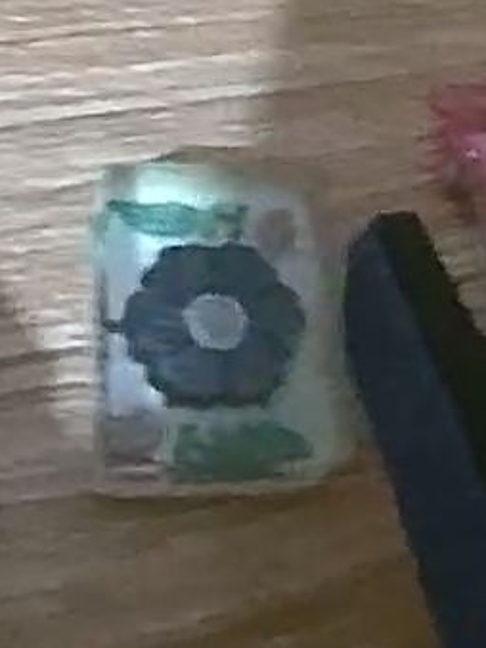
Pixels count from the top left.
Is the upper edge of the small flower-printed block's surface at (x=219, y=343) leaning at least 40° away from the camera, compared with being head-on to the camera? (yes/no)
no
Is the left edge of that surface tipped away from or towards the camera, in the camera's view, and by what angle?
towards by 14°
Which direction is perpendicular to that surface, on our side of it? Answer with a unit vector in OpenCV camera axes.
[0.26, -0.27, -0.93]
